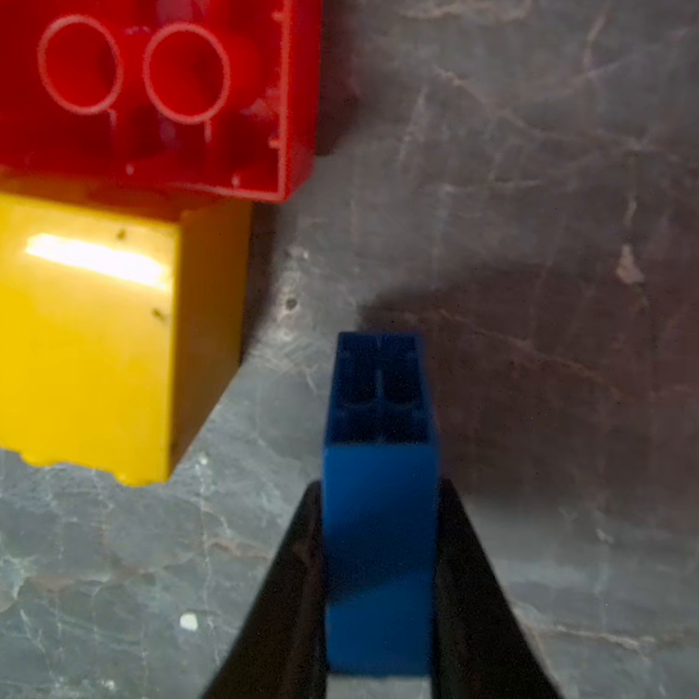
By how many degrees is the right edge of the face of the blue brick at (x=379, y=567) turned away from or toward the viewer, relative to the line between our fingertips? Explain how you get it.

Normal (right, down, forward): x=-0.03, y=0.43, z=-0.90
Line between the fingertips: x=1.00, y=0.01, z=-0.04
Result: away by 1°

